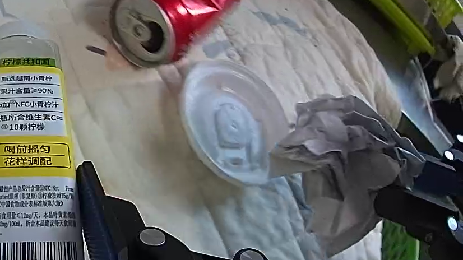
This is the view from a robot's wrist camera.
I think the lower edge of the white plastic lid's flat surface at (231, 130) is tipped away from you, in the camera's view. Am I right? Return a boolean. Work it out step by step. Normal (right, down, forward): (0.55, -0.48, -0.69)
Result: False
